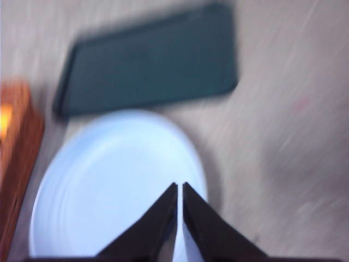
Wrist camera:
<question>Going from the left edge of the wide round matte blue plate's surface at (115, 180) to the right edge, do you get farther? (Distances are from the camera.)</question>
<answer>no</answer>
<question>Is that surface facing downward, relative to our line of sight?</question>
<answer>no</answer>
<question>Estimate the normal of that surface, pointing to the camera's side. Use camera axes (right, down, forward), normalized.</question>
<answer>(-0.39, -0.35, -0.85)</answer>
